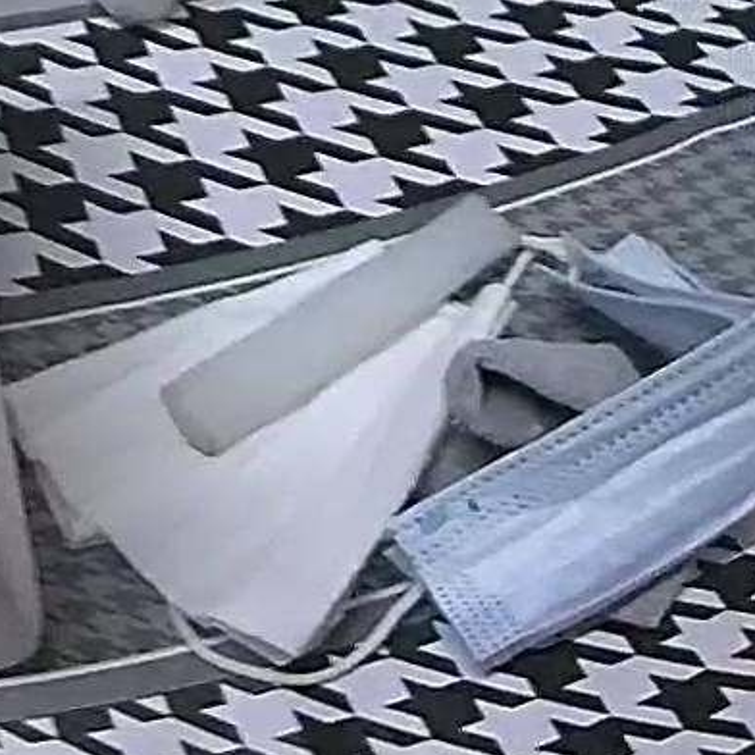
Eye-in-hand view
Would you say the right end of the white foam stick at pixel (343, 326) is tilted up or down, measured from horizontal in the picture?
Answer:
up
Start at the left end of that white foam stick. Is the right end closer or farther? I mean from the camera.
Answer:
farther
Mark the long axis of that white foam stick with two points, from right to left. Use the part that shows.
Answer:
(503, 215) and (177, 428)
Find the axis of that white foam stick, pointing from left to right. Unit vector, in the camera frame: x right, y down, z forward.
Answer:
(0.74, -0.54, 0.40)
